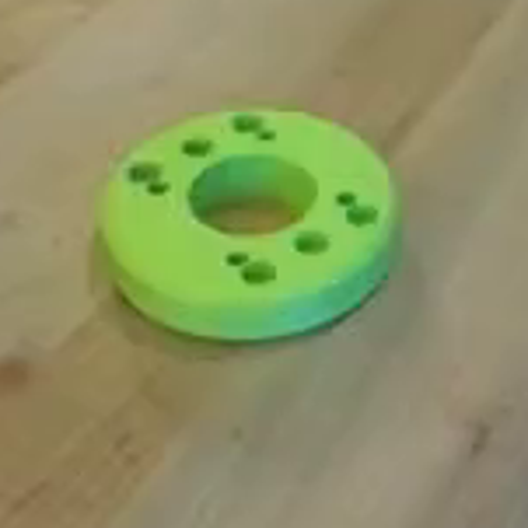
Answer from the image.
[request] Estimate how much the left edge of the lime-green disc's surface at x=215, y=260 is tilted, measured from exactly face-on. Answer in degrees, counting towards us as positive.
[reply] -5
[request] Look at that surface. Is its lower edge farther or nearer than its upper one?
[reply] nearer
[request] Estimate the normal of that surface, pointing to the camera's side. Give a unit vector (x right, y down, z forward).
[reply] (-0.04, -0.70, -0.71)
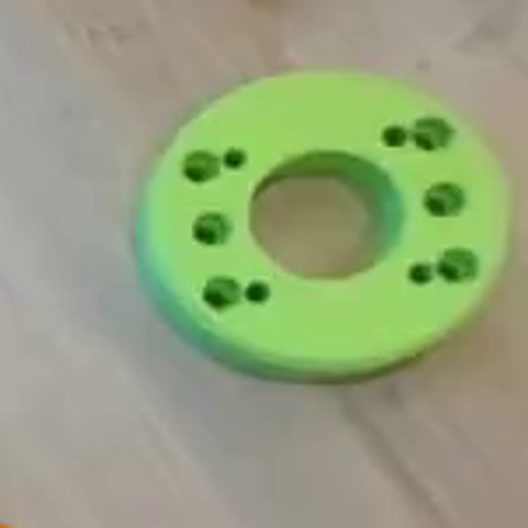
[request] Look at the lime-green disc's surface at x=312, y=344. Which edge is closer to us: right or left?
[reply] the left edge
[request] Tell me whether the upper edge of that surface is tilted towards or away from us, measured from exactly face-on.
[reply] away from us
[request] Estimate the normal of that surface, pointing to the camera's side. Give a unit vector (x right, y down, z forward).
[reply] (0.25, -0.26, -0.93)
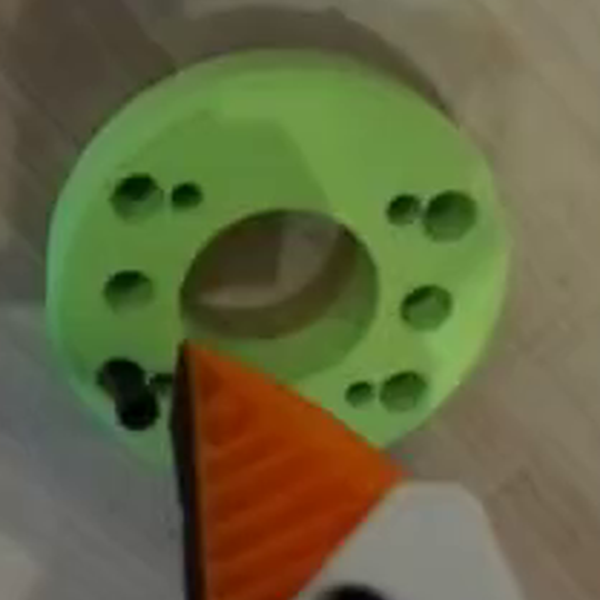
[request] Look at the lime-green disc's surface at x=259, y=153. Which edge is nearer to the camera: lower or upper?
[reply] the upper edge
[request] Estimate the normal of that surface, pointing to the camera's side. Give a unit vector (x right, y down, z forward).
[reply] (0.20, 0.43, -0.88)
